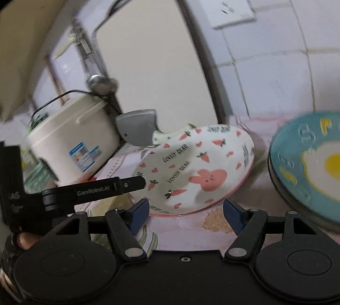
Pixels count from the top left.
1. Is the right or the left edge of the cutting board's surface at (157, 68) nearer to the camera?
Right.
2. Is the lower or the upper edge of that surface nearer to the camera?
Upper.
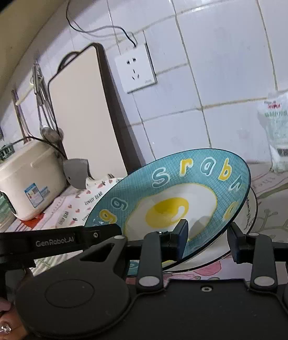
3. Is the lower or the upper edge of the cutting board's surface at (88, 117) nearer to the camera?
Upper.
